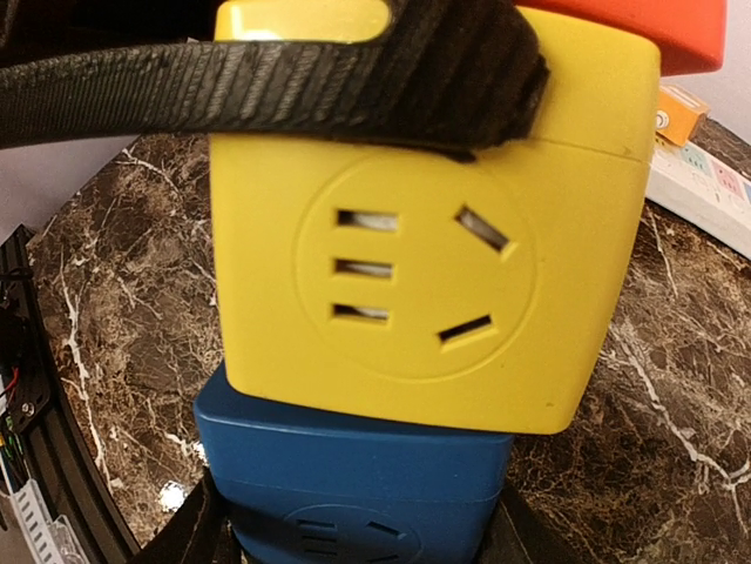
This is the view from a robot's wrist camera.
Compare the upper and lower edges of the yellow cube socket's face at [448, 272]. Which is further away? lower
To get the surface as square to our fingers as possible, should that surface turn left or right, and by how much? turn it right by 8°
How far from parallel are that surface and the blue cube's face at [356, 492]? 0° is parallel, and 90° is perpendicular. 3°
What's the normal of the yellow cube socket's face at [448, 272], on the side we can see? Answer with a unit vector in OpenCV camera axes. x=-0.11, y=0.38, z=-0.92
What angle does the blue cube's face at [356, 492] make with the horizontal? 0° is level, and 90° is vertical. 48°
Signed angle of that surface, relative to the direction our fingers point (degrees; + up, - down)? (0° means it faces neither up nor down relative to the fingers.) 6
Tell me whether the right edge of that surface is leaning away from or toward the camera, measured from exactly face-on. toward
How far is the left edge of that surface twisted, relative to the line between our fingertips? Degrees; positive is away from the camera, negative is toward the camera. 6
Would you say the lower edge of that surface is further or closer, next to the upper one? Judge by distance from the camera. further
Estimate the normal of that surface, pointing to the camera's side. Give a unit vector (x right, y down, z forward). x=-0.08, y=0.34, z=-0.94
